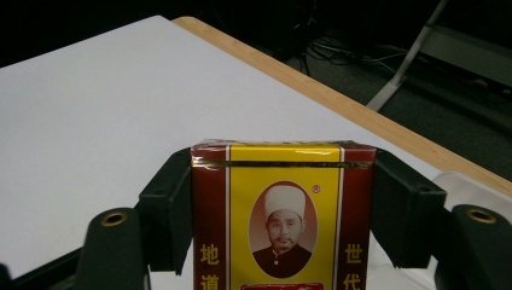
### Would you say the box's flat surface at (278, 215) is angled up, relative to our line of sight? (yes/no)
no

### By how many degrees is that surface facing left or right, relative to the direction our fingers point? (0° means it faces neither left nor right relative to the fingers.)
1° right

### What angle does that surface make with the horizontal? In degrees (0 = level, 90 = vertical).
45°

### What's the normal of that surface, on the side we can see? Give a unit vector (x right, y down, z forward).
[0.03, 0.10, -0.99]

